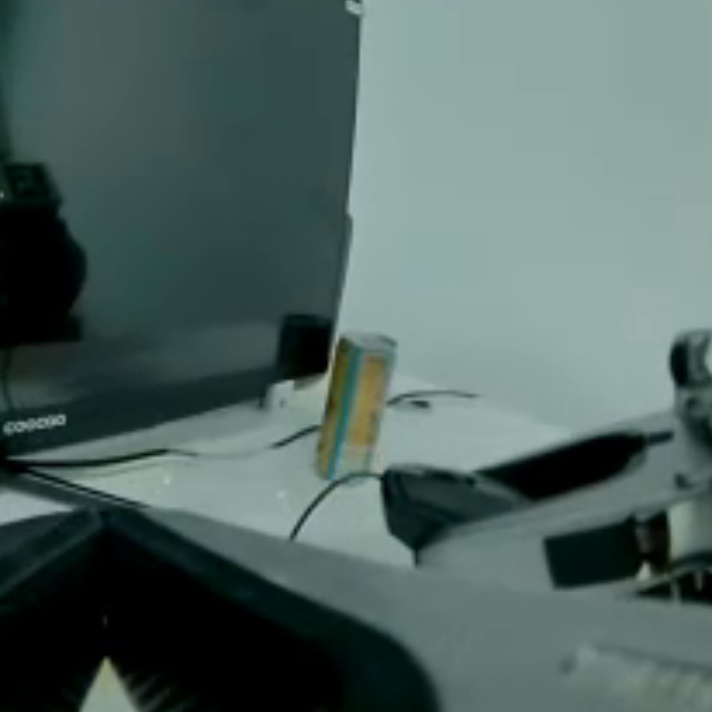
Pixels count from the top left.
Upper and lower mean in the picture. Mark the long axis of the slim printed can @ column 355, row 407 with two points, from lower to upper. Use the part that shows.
column 338, row 481 and column 369, row 333
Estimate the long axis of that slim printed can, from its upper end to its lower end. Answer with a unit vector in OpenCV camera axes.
(-0.17, 0.95, 0.27)
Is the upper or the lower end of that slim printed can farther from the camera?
the lower end
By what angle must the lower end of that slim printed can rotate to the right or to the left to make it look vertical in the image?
turn it to the right by 12°
